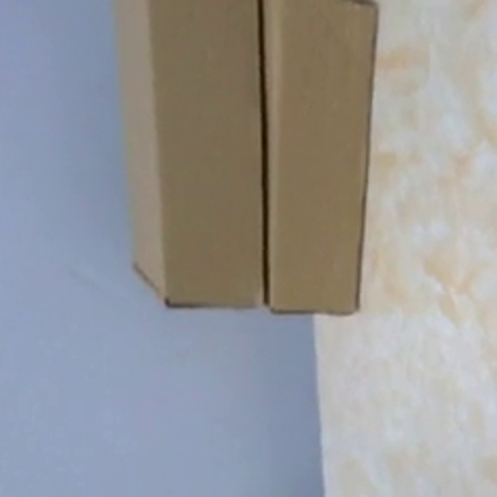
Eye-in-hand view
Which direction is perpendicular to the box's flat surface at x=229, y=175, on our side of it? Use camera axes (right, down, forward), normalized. [0.12, 0.21, -0.97]
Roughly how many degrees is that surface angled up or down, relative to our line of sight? 9 degrees down
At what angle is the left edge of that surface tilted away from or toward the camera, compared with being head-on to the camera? 6 degrees toward
